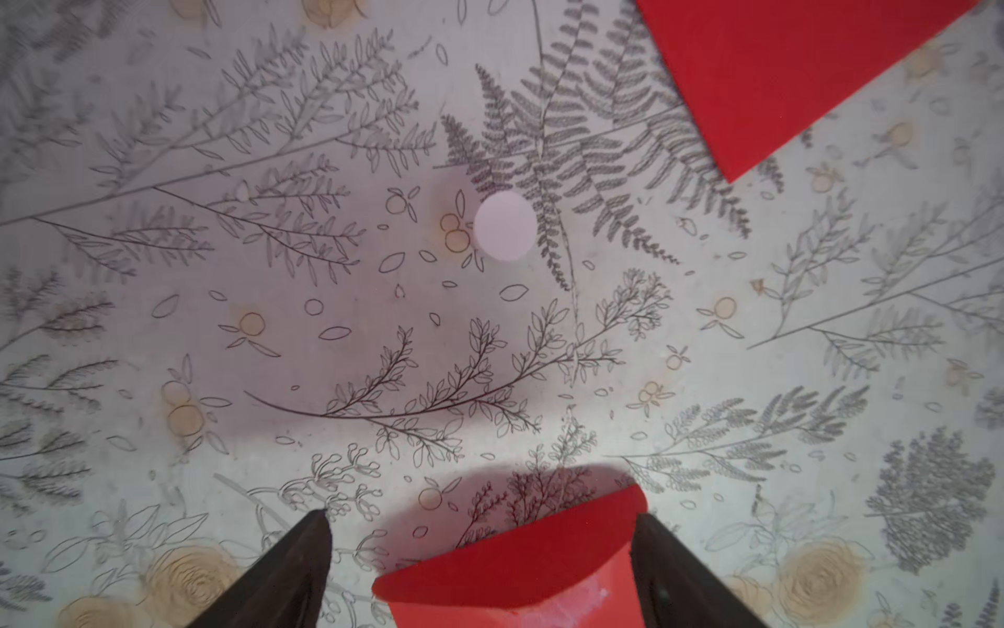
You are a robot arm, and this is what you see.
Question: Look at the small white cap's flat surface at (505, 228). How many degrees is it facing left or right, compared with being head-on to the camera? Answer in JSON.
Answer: {"direction": "right", "degrees": 10}

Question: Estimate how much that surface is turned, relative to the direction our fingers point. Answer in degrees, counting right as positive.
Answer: 7

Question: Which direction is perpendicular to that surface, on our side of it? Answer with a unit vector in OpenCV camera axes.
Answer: [0.16, 0.21, -0.96]

